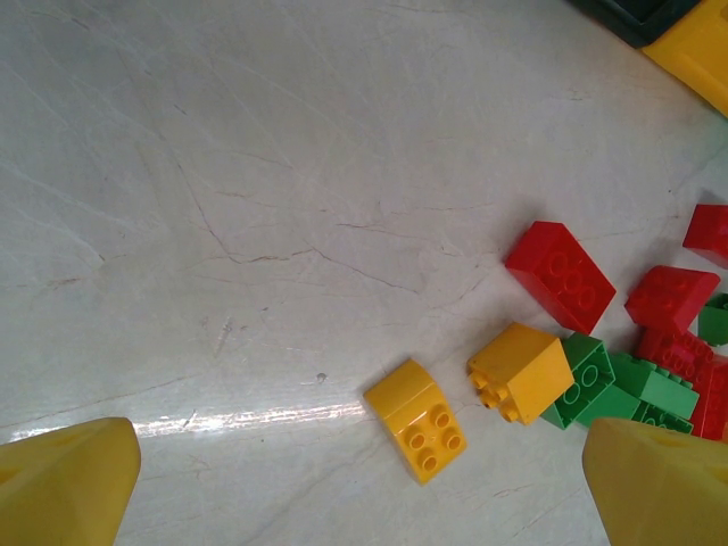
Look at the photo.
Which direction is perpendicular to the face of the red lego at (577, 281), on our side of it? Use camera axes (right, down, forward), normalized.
[0.40, 0.19, -0.90]
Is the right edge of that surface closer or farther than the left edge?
Farther
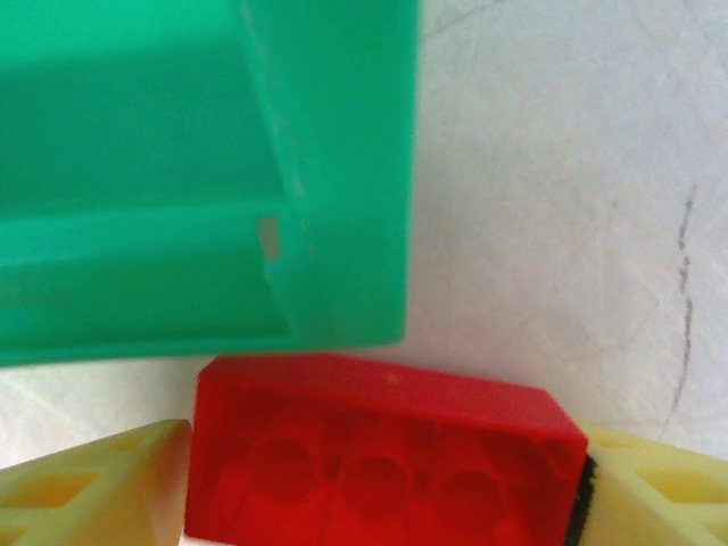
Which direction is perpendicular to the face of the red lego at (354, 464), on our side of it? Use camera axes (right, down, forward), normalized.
[-0.05, 0.06, -1.00]
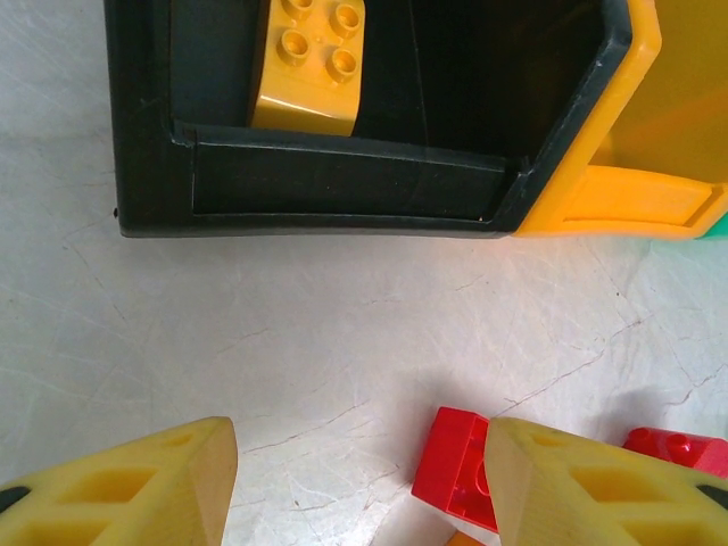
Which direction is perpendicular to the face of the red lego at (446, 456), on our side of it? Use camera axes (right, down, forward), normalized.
[-0.78, -0.50, -0.37]
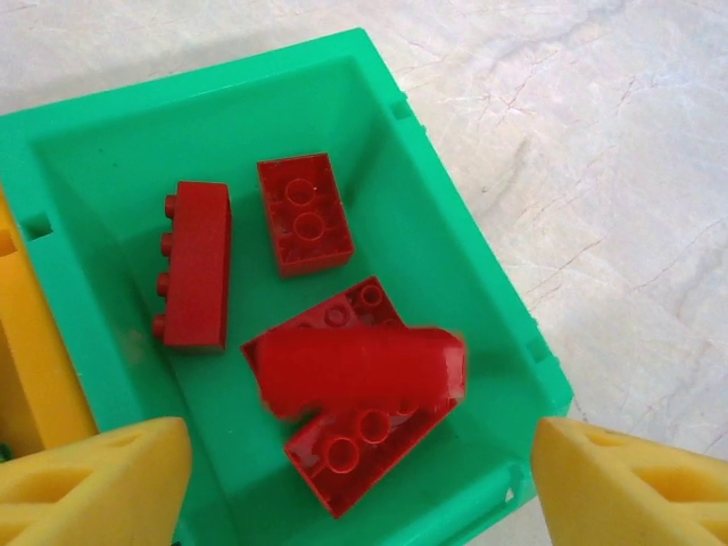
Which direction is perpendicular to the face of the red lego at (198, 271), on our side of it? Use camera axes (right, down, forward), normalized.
[0.22, -0.26, -0.94]
